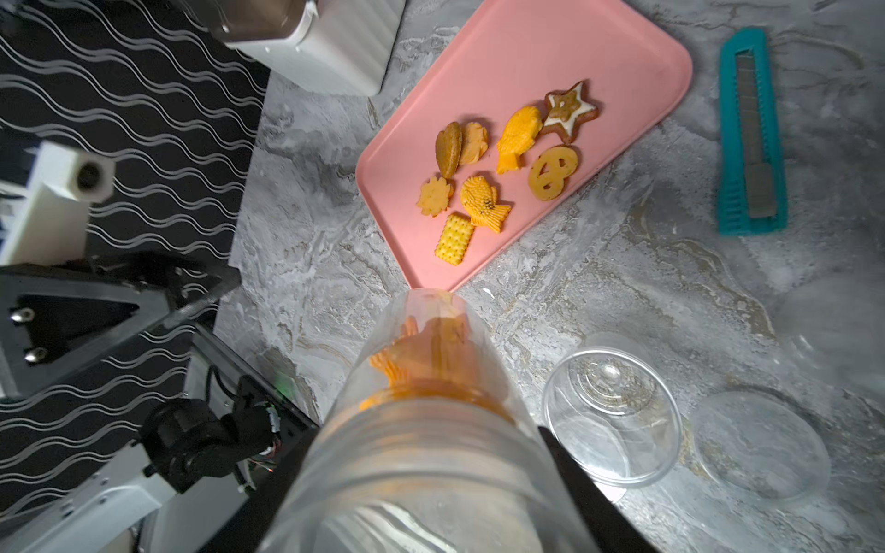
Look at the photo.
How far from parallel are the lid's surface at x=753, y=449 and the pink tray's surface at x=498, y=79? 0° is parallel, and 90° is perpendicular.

1°

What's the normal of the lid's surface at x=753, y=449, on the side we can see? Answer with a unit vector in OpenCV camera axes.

(-0.48, -0.07, -0.87)

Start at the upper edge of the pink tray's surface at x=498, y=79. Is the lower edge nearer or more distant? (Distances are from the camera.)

Nearer

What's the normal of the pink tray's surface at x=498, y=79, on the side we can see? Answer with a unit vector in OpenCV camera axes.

(-0.48, -0.08, -0.87)

